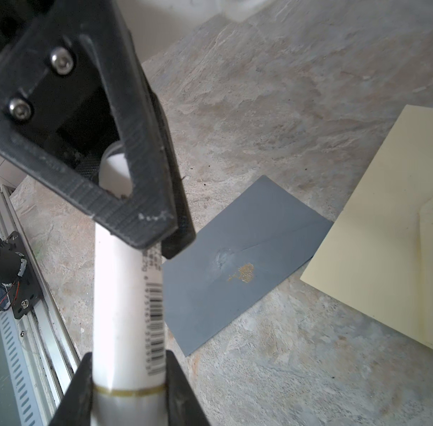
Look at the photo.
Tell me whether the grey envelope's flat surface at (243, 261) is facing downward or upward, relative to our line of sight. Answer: up
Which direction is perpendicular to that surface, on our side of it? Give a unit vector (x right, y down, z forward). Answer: (-0.19, -0.45, -0.87)
